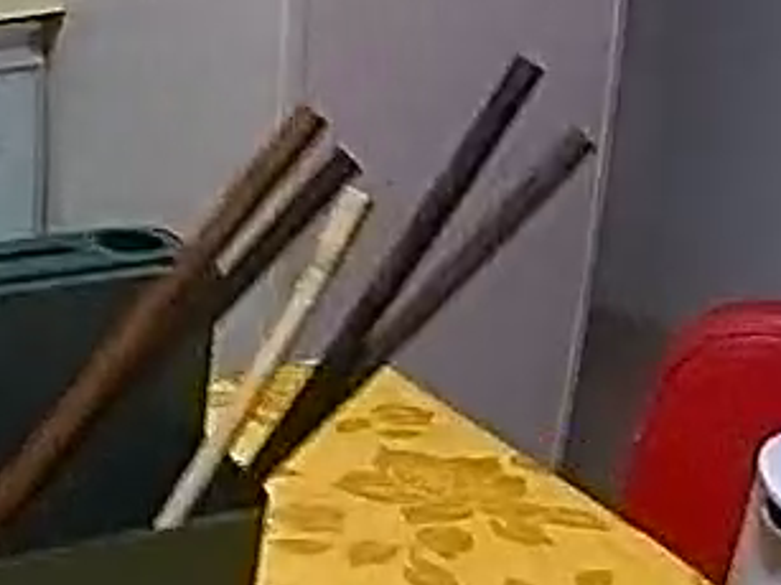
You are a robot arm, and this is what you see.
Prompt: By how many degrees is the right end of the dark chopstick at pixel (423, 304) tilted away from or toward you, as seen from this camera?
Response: Toward by 4°

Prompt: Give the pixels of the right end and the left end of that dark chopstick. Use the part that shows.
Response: (591, 135) and (250, 471)

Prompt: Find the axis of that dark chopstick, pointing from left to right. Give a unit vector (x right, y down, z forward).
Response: x=0.72, y=-0.69, z=-0.09

